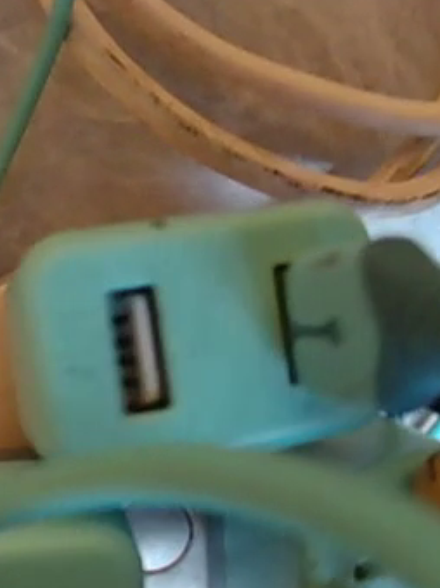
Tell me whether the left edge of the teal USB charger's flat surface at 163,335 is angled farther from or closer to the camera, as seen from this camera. Closer
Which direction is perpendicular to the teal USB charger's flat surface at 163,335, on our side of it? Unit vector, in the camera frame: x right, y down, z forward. x=0.25, y=-0.02, z=-0.97
